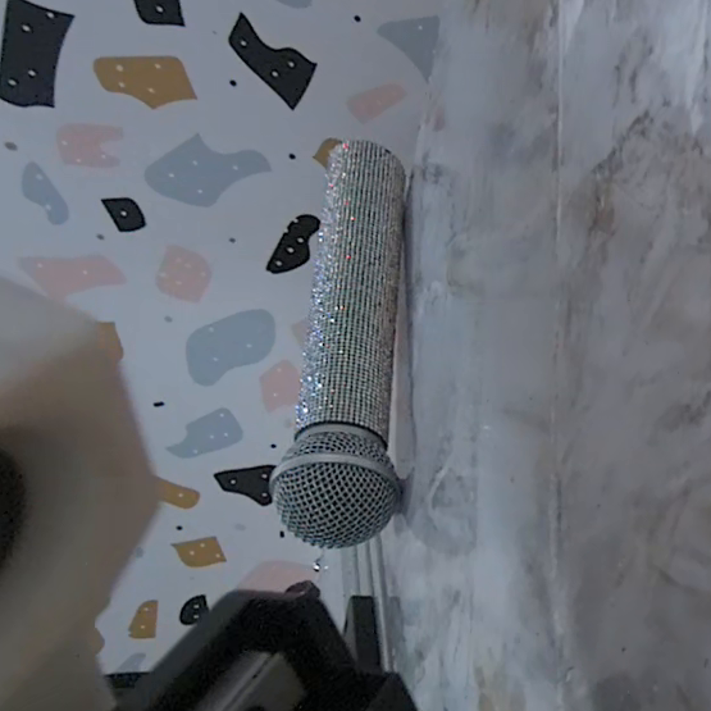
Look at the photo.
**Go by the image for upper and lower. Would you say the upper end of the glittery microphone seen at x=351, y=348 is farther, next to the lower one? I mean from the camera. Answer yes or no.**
yes

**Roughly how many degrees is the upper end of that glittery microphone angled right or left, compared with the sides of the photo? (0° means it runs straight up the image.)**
6 deg right

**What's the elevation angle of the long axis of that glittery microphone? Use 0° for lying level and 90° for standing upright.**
3 deg

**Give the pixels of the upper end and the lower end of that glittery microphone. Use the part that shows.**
x=372, y=143 and x=330, y=547

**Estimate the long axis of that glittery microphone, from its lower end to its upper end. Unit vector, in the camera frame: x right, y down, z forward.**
(0.10, -0.78, 0.62)

